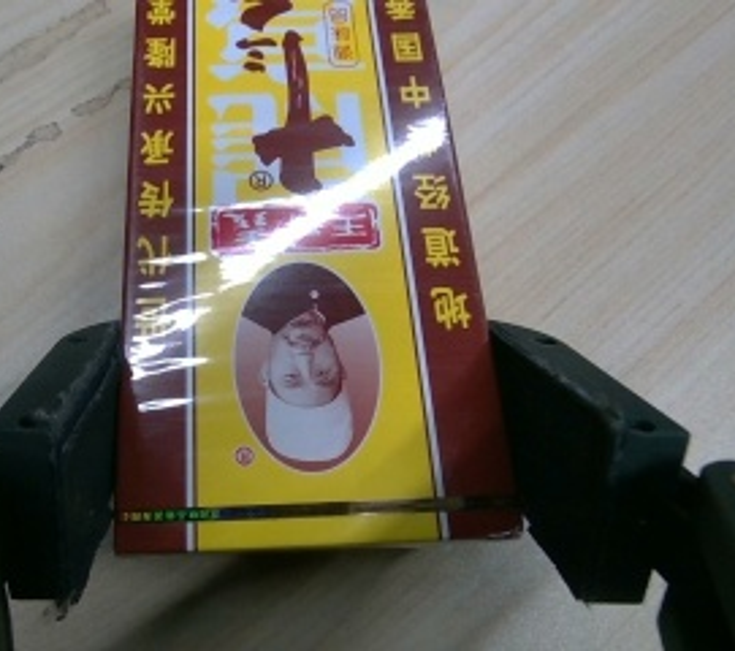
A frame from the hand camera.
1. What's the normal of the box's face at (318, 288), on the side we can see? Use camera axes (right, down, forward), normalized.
x=0.18, y=-0.33, z=-0.93
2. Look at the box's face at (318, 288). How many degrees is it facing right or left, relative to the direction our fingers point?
0°
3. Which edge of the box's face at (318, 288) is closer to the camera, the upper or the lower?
lower
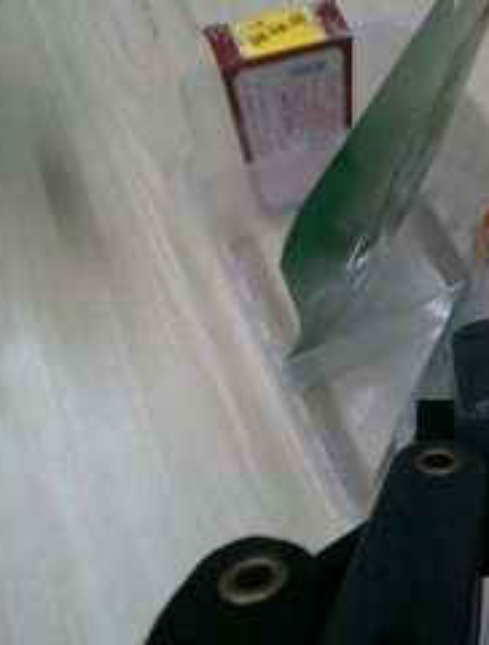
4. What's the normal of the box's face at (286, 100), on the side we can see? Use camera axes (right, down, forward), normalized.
x=0.31, y=0.85, z=-0.41
